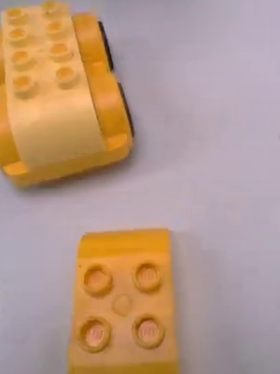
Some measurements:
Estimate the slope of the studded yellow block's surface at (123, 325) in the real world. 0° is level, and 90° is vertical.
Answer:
0 degrees
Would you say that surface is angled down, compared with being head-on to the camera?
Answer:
No
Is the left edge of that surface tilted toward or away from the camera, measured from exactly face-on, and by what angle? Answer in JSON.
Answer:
{"direction": "away", "degrees": 7}
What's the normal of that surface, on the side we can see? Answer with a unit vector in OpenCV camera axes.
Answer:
x=-0.09, y=-0.50, z=-0.86
